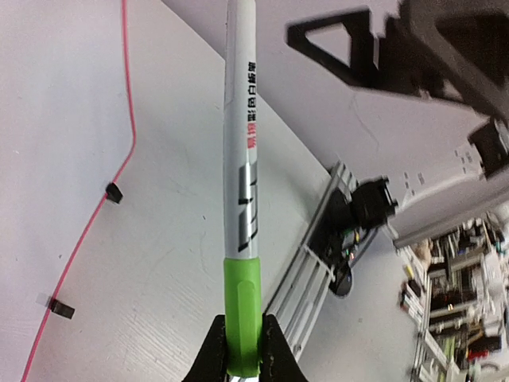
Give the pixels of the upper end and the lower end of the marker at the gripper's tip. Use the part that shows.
239,0 and 244,377
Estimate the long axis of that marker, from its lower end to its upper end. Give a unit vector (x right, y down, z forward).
x=-0.01, y=-1.00, z=0.06
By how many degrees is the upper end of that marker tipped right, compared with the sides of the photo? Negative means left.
-1
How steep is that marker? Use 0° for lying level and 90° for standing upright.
22°
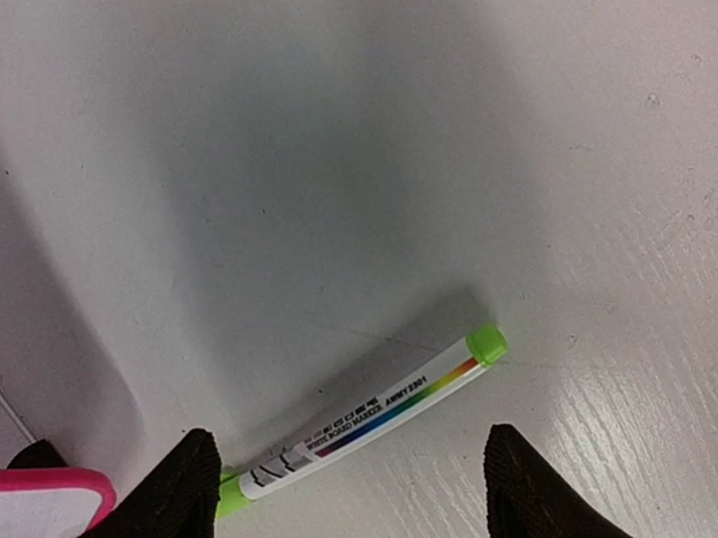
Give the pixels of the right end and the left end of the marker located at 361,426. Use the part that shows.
503,337 and 210,502
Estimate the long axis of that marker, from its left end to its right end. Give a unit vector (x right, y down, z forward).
x=0.74, y=-0.58, z=-0.33
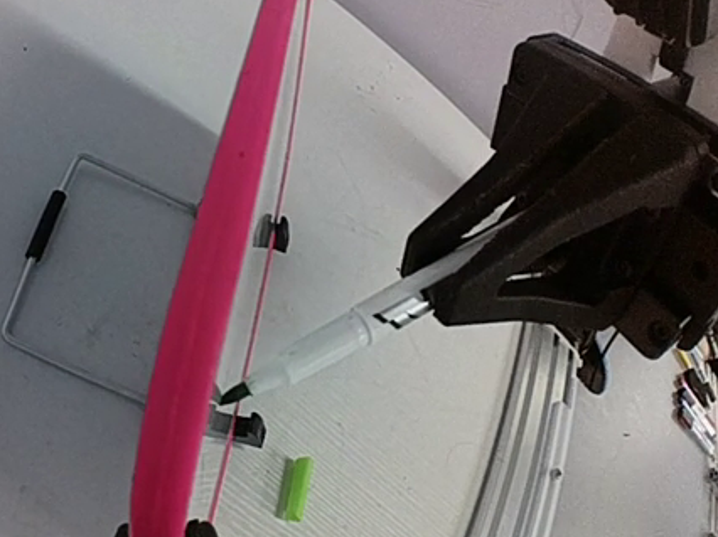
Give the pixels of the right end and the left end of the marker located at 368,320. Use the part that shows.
509,224 and 222,407
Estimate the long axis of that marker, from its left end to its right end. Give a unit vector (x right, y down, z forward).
x=0.81, y=-0.49, z=0.31
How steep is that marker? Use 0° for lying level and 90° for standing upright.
31°
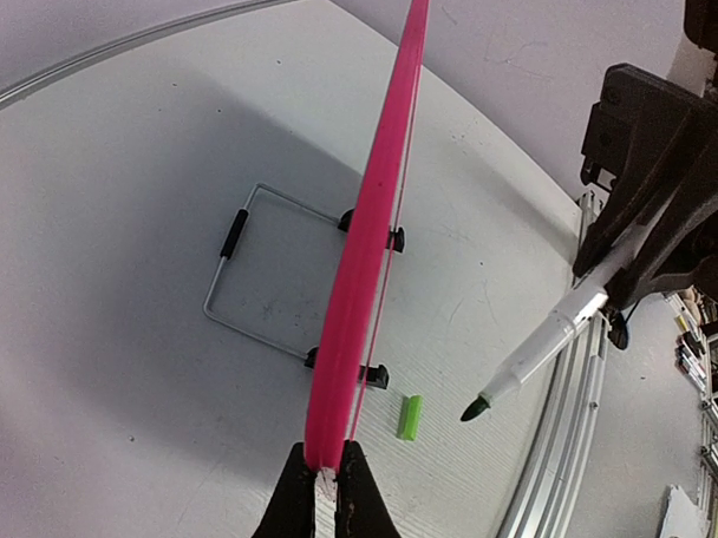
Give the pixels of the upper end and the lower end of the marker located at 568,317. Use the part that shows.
660,199 and 461,421
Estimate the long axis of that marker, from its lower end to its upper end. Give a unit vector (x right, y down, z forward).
x=0.78, y=-0.59, z=0.18
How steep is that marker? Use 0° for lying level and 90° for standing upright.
28°
